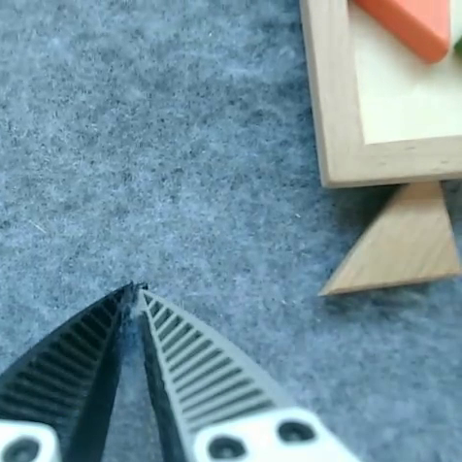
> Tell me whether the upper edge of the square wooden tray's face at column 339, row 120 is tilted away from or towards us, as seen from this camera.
Away
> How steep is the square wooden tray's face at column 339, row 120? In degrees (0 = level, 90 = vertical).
3 degrees
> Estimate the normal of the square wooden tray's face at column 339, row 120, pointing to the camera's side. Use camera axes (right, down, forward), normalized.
x=0.06, y=-0.11, z=-0.99
